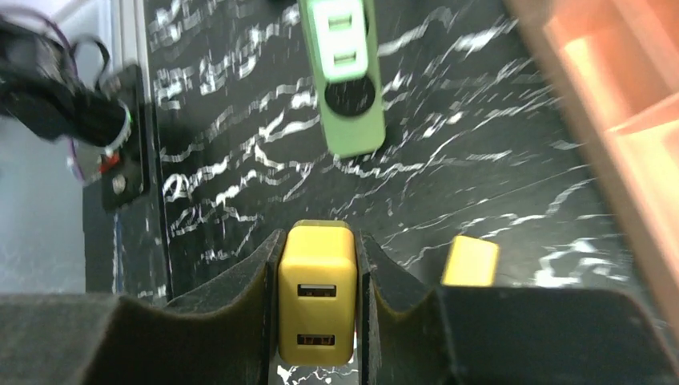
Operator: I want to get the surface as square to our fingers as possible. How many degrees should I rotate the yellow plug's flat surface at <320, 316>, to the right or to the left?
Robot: 0 degrees
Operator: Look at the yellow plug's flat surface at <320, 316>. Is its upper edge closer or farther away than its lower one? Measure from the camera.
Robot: Closer
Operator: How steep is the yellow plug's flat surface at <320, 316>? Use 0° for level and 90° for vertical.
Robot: 38 degrees
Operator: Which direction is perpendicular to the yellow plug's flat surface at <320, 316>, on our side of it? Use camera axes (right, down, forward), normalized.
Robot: (0.01, 0.25, -0.97)
